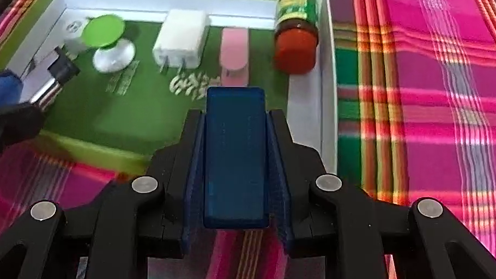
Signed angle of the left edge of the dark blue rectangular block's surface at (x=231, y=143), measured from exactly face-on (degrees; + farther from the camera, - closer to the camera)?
3
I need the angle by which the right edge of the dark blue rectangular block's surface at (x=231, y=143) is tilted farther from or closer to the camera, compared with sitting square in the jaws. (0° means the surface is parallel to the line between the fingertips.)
3° closer
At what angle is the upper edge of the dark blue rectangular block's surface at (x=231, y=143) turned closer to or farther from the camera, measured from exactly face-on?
25° farther
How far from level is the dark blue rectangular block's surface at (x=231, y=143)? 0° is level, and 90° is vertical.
2°
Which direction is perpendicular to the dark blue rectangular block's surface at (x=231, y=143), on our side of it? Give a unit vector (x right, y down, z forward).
[0.00, -0.43, -0.90]
